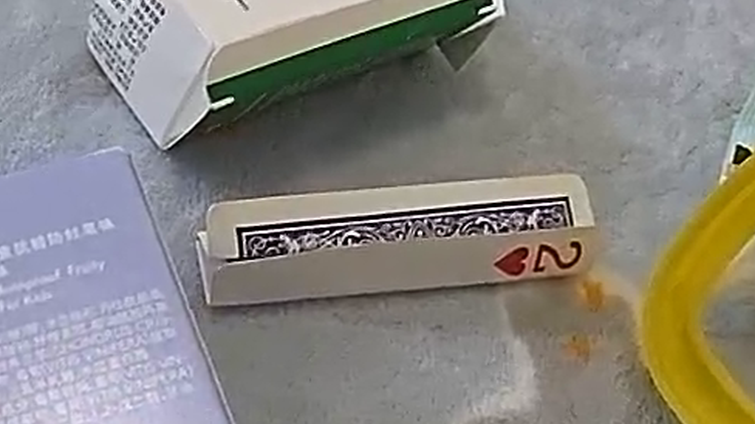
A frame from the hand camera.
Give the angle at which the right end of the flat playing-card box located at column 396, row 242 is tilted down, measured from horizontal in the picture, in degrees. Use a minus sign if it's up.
-4
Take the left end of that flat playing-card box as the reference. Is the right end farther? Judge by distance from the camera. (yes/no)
yes
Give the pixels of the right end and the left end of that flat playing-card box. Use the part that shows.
column 595, row 230 and column 197, row 255
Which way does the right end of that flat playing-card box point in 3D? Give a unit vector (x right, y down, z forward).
[0.93, -0.05, 0.37]
